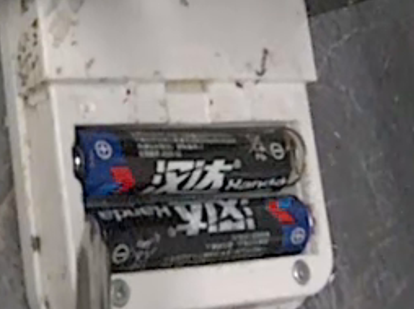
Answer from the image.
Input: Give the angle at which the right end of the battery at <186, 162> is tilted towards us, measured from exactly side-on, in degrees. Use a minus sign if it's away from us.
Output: -39
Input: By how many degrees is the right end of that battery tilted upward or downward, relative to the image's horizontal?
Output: Up by 1 degree.
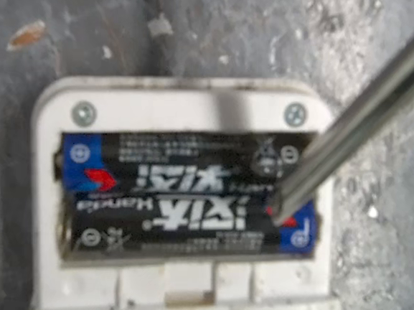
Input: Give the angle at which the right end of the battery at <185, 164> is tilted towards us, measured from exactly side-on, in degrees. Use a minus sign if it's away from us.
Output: -9
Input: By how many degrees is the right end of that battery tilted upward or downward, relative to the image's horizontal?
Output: Up by 1 degree.
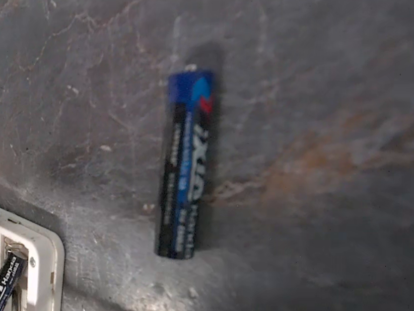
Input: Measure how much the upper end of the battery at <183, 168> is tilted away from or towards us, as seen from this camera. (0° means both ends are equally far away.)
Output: Towards by 2 degrees.
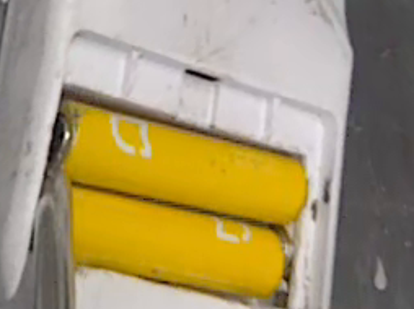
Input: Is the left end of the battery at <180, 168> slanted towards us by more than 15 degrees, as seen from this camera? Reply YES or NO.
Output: YES
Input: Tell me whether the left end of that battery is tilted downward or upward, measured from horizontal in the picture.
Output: Up.
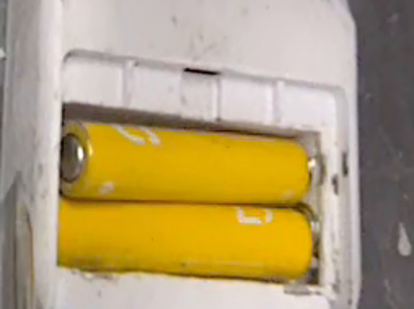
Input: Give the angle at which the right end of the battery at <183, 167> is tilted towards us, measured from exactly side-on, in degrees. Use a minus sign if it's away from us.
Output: -25
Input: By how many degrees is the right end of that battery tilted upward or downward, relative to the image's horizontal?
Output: Down by 3 degrees.
